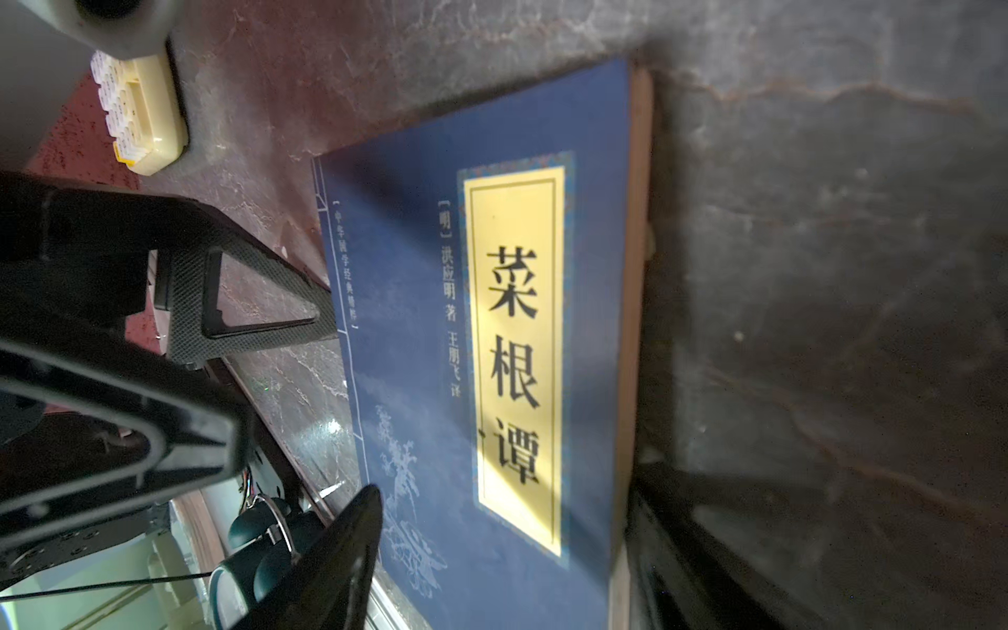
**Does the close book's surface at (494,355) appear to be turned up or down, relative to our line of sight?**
Down.

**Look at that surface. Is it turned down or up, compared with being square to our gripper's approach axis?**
Up.

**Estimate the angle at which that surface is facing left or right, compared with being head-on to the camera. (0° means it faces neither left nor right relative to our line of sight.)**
Left by 41°.

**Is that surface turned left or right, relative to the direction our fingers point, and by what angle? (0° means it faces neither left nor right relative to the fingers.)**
Left by 39°.

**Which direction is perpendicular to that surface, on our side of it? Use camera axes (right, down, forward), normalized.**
[-0.61, 0.22, -0.76]

